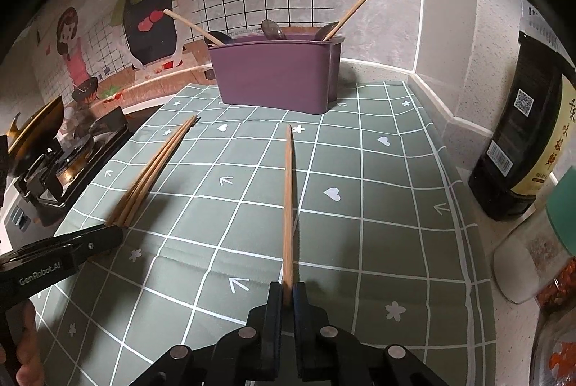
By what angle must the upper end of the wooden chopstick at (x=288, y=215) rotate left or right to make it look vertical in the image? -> Turn it 1 degree left.
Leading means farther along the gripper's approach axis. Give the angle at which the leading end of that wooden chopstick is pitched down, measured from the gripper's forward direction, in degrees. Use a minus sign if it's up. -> -39
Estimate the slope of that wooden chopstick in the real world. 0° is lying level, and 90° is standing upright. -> 2 degrees.
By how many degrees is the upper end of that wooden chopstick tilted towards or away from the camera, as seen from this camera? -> 50 degrees away from the camera.
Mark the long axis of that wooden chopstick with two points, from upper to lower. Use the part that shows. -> (x=289, y=124) and (x=287, y=306)
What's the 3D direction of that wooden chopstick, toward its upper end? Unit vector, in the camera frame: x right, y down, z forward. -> [0.01, -0.69, 0.72]
